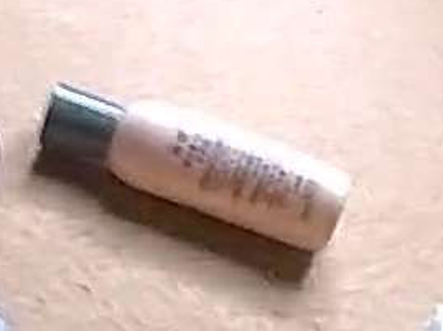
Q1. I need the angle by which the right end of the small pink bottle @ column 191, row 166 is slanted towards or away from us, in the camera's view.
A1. towards by 2 deg

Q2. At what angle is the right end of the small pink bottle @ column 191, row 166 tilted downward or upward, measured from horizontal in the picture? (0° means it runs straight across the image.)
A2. down by 20 deg

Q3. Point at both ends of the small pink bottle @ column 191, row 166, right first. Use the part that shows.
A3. column 339, row 223 and column 41, row 113

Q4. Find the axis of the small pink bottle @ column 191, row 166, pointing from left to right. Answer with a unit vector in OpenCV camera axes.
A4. x=0.93, y=0.36, z=-0.01

